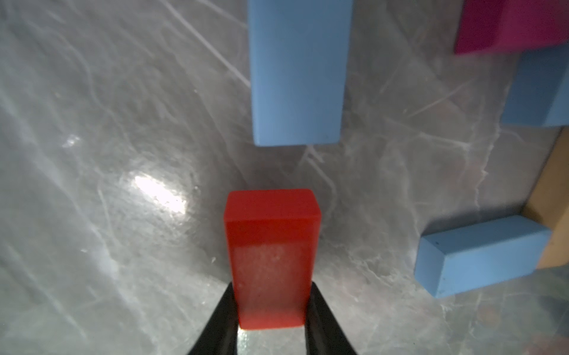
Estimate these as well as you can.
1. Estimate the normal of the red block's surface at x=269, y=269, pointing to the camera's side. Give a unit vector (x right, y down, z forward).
x=0.11, y=0.43, z=-0.89
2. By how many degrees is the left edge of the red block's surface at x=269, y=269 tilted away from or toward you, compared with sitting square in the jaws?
4° toward
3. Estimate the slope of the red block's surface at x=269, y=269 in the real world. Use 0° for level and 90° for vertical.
7°
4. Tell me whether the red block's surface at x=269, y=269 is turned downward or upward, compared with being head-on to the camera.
down
